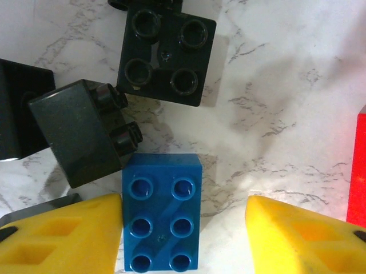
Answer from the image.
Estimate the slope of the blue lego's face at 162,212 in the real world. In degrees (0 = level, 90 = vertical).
1°

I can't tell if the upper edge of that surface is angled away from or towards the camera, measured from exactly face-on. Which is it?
towards the camera

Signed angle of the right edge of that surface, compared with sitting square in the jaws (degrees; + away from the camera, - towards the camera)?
4

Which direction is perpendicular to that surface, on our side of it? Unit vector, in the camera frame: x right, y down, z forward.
x=0.06, y=0.16, z=-0.98

